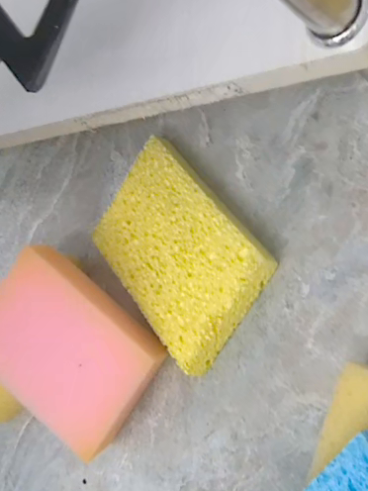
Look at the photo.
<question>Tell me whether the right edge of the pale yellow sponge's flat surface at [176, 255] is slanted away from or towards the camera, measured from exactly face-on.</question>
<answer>Towards the camera.</answer>
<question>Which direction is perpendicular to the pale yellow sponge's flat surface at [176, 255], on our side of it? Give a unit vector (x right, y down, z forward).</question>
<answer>x=-0.66, y=-0.19, z=-0.72</answer>
